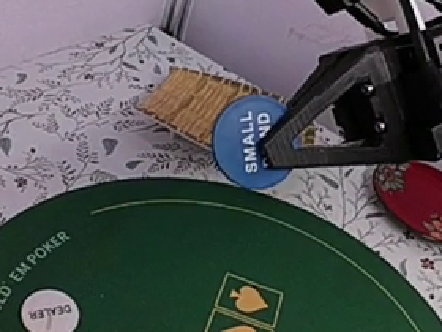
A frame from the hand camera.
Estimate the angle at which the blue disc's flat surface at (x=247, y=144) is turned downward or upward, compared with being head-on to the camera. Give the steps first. Normal (right, down, forward): x=0.24, y=0.05, z=-0.97
Result: 1° down
